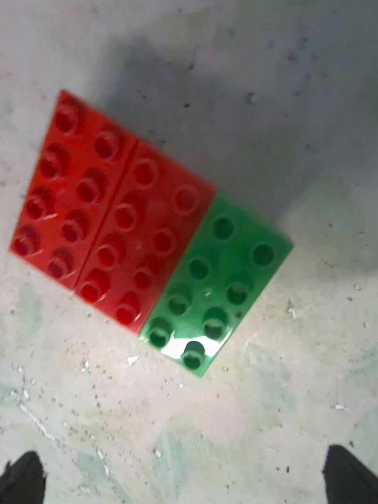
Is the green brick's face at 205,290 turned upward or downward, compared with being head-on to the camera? downward
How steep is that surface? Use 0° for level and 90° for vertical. 2°
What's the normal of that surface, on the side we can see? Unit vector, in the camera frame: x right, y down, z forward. x=-0.14, y=0.22, z=-0.97
